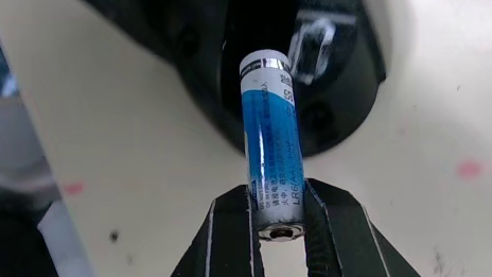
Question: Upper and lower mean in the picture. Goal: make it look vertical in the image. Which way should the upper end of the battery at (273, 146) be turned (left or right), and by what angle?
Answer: Turn it 5° right

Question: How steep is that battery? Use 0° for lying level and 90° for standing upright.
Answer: 17°

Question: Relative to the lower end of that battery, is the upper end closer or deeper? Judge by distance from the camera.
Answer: Deeper

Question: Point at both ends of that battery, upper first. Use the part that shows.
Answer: (264, 49) and (282, 240)

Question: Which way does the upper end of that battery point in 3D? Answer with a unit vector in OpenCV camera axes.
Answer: x=-0.06, y=-0.87, z=0.49

